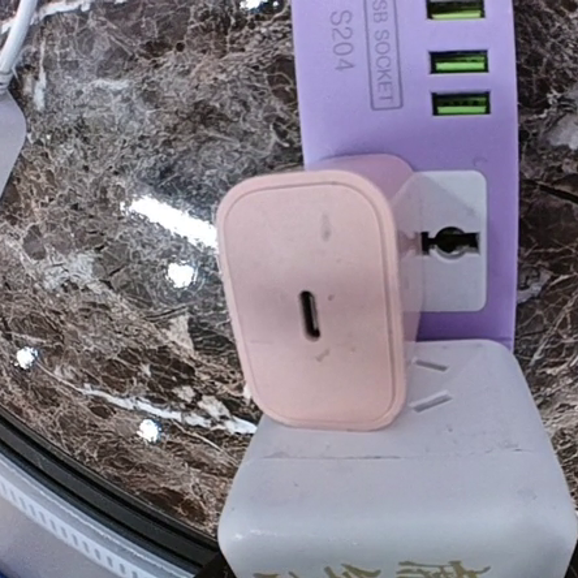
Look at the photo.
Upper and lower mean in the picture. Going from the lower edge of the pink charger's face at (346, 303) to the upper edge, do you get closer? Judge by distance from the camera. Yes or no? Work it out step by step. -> Normal (right, down, forward): (-0.32, 0.34, -0.89)
Result: Yes.
